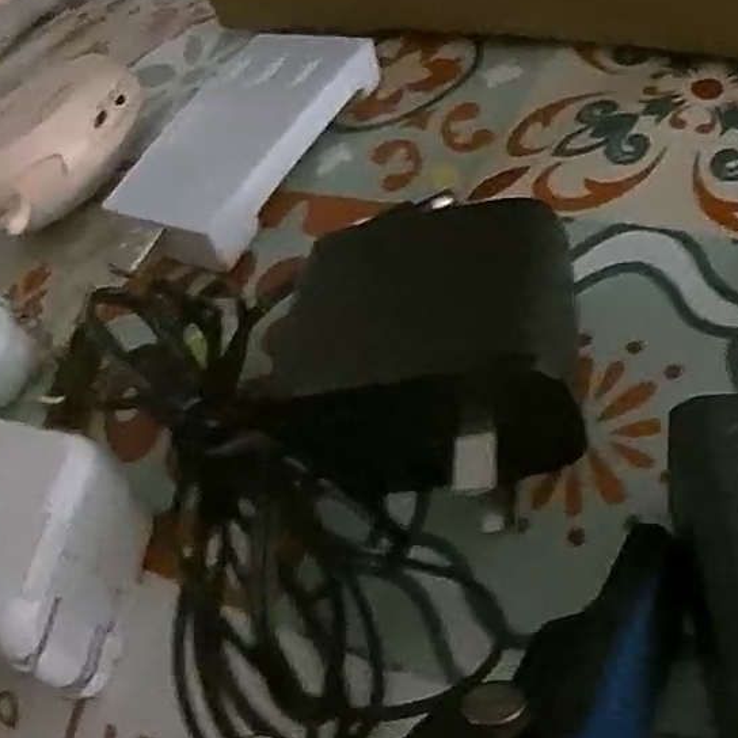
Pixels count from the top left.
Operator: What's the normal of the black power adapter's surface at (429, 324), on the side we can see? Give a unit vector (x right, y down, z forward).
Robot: (-0.37, -0.60, -0.71)
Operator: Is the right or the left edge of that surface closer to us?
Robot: right
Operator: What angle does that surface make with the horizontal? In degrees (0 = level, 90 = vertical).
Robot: 2 degrees
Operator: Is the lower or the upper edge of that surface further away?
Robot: upper
